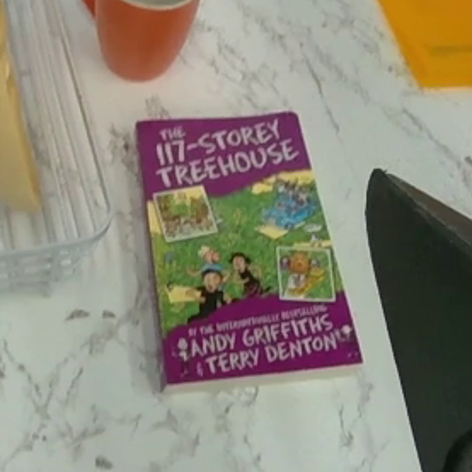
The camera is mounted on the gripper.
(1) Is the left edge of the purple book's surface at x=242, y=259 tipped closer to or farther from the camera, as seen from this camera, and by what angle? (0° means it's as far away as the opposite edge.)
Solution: Closer by 13°.
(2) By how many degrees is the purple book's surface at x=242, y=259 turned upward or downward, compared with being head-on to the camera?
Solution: Up by 24°.
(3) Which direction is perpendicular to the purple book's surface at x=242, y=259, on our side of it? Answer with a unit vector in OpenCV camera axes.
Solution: (0.20, -0.42, -0.89)
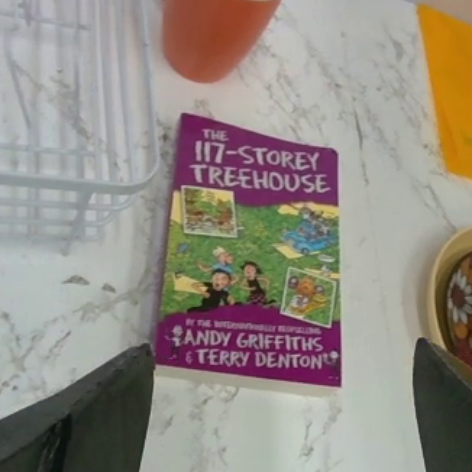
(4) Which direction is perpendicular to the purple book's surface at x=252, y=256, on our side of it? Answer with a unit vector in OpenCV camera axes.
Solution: (0.31, -0.45, -0.84)
